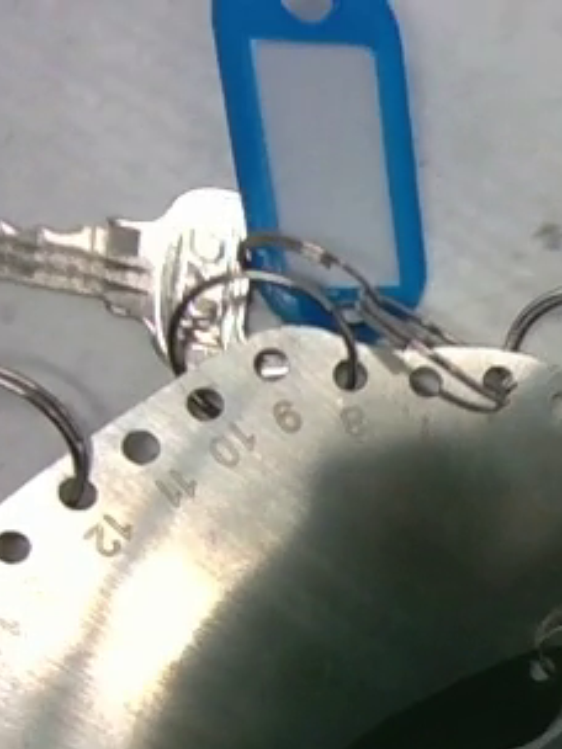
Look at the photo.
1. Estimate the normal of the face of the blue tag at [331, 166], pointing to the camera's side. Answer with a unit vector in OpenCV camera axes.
[-0.12, -0.10, -0.99]
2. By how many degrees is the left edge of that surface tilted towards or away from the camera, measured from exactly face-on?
away from the camera by 4°
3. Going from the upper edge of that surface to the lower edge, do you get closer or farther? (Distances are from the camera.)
closer
